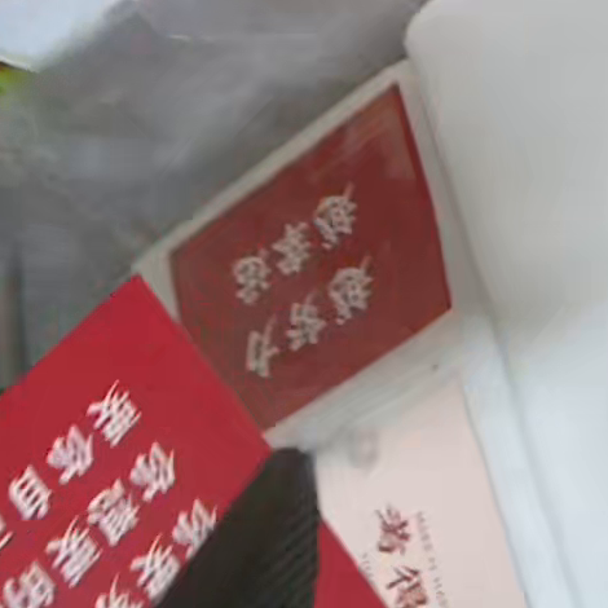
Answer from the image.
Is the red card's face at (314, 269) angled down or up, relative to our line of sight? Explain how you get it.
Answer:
Normal (right, down, forward): (-0.71, -0.13, -0.69)
Result: Up
